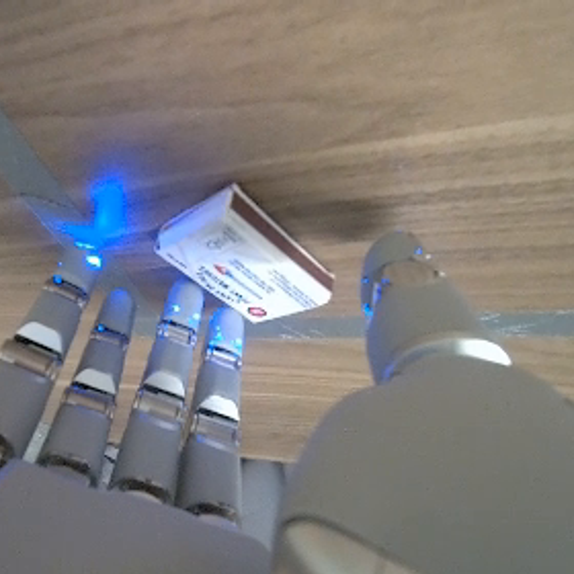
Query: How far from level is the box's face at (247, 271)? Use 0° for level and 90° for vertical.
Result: 4 degrees
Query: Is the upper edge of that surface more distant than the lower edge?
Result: no
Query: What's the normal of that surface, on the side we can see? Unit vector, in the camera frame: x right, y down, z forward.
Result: x=-0.05, y=0.81, z=-0.59
